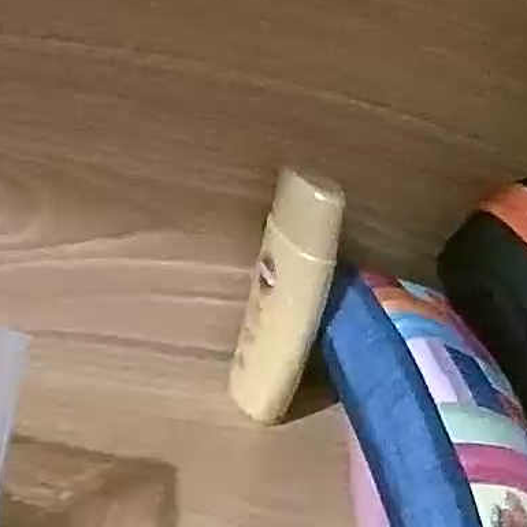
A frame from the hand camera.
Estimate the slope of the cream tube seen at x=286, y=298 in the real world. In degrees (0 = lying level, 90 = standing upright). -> 88 deg
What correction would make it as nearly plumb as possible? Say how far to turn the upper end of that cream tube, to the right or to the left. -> turn it right by 2 deg
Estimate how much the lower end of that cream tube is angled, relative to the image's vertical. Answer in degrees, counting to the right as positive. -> -14
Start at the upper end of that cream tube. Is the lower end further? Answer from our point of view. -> yes
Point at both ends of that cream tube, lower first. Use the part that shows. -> x=251, y=421 and x=311, y=172
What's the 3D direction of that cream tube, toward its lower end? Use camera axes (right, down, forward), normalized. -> [-0.24, 0.89, 0.38]
